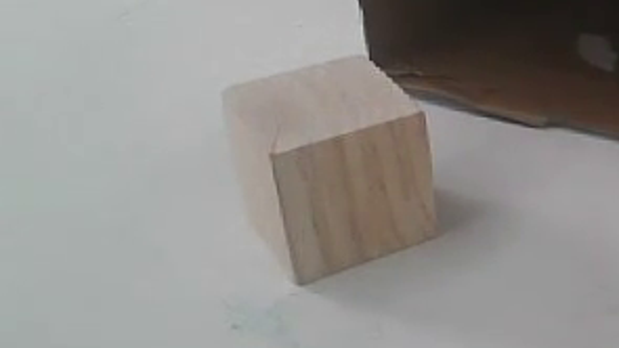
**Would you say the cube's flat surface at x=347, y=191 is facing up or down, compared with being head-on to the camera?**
Down.

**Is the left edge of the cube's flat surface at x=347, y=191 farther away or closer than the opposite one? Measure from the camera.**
Closer.

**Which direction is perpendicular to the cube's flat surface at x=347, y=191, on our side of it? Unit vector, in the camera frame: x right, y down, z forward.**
[0.37, 0.47, -0.80]

